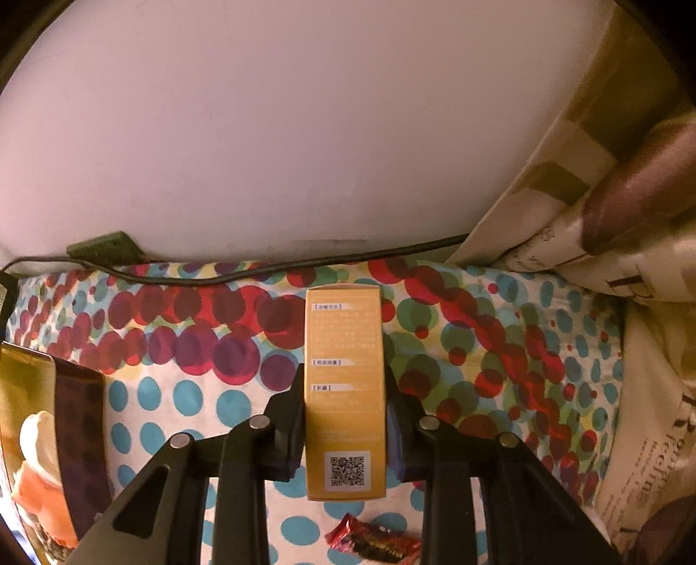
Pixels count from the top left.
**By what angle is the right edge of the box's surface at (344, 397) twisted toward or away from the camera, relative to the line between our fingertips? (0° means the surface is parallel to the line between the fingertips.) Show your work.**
Normal (right, down, forward): [0.02, -0.41, -0.91]
Line between the fingertips: [1.00, 0.01, 0.03]
Result: 1° toward the camera

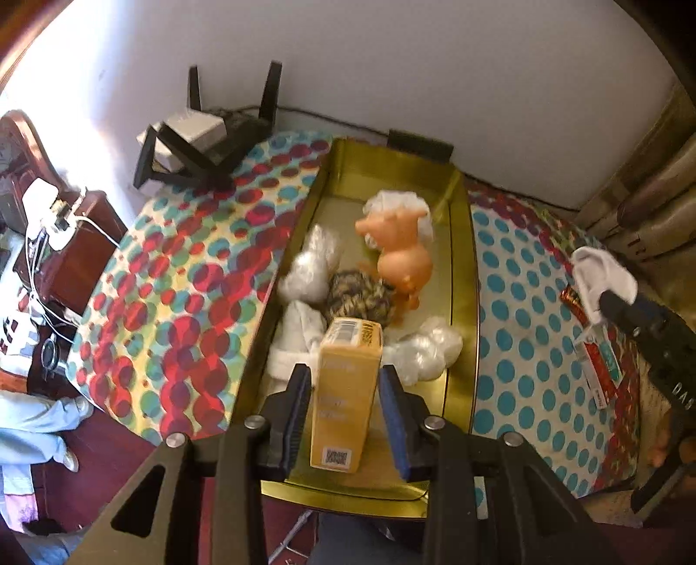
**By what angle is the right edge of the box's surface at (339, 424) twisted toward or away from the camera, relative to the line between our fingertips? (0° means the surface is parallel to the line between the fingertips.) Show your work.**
Normal (right, down, forward): [0.01, 0.04, -1.00]
Line between the fingertips: [1.00, 0.01, 0.03]
Result: 1° toward the camera

